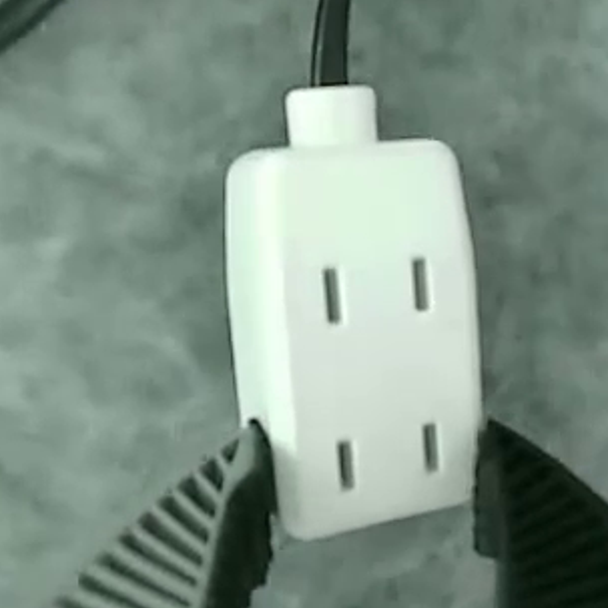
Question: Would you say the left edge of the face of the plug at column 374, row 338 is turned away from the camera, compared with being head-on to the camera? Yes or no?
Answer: no

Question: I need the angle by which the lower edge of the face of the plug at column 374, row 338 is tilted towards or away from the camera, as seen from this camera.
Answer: 7 deg away from the camera

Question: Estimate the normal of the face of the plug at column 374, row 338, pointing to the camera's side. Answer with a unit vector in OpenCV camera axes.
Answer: [0.20, 0.08, -0.98]

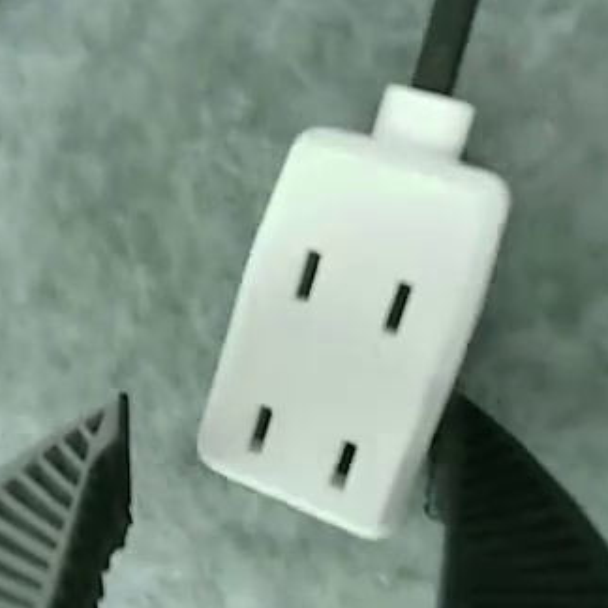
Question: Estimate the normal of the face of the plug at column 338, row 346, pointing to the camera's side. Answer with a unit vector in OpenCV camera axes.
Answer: [-0.25, 0.18, -0.95]

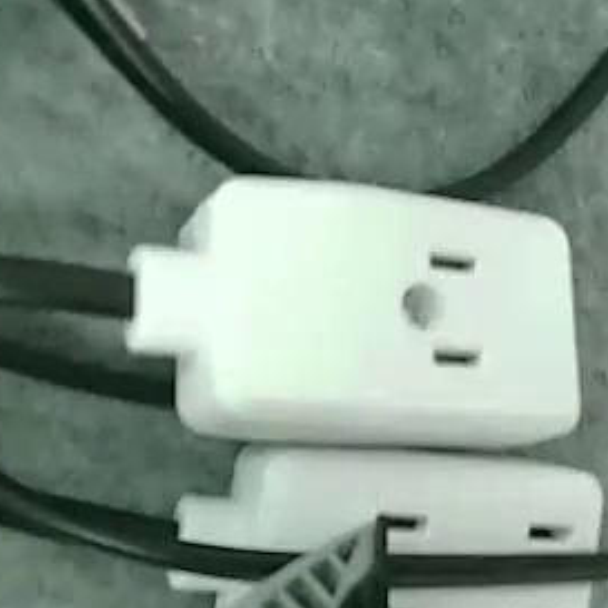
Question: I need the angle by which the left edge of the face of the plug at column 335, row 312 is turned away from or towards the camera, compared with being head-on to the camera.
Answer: 18 deg towards the camera

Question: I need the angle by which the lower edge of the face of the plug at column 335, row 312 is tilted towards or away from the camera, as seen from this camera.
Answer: 7 deg towards the camera

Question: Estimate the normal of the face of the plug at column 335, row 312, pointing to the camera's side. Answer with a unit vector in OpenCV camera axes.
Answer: [0.29, -0.12, -0.95]

